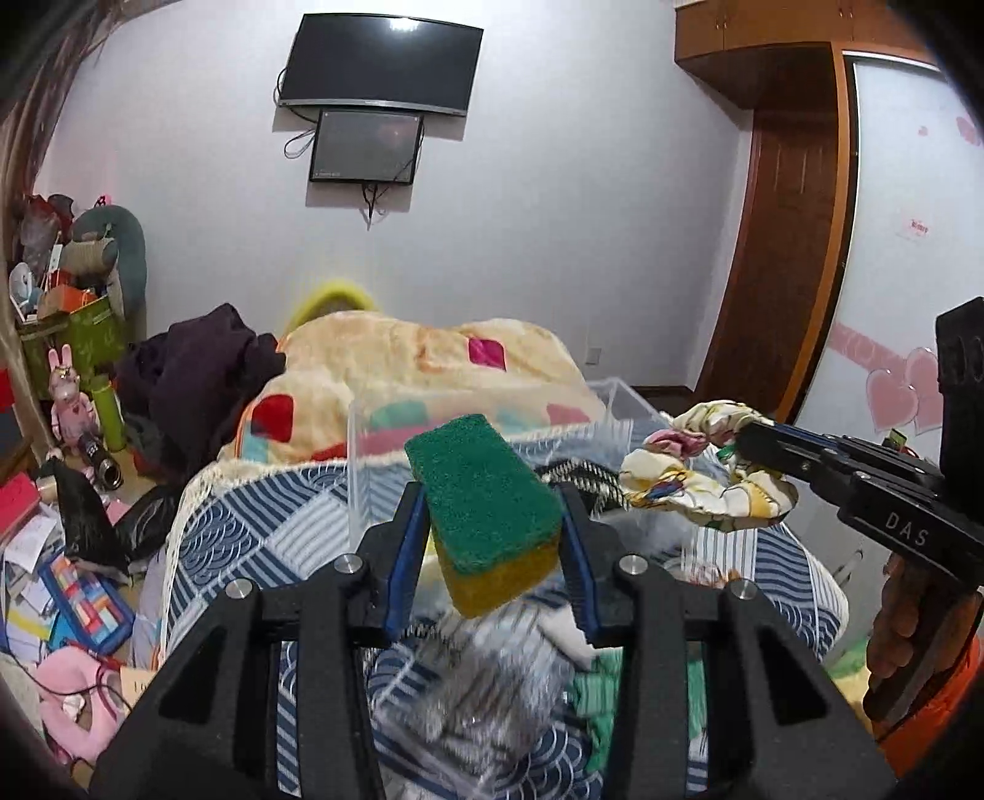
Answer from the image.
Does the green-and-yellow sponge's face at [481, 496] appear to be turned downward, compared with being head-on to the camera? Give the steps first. Normal (right, down, forward): (-0.05, -0.83, -0.56)
Result: No.
